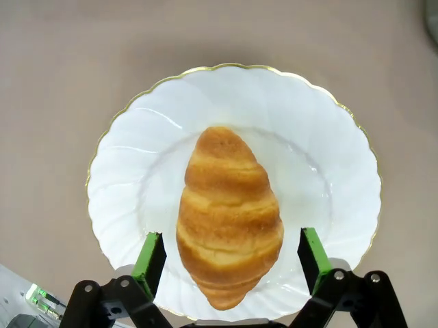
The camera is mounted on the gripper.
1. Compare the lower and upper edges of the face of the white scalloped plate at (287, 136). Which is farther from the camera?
The lower edge
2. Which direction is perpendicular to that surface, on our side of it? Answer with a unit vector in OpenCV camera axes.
(-0.07, 0.33, -0.94)
